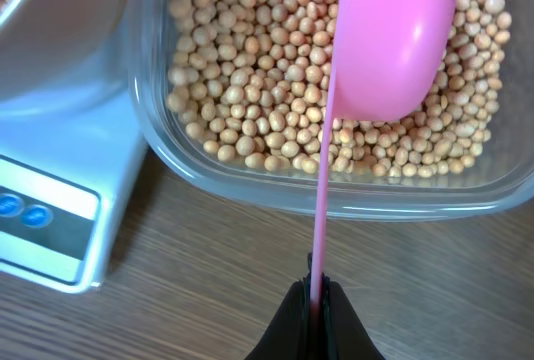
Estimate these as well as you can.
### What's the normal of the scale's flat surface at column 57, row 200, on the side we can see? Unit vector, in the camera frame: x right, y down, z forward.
x=-0.12, y=0.22, z=-0.97

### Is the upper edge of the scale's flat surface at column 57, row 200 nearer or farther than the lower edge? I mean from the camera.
nearer

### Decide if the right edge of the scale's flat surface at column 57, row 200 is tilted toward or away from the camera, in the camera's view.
toward

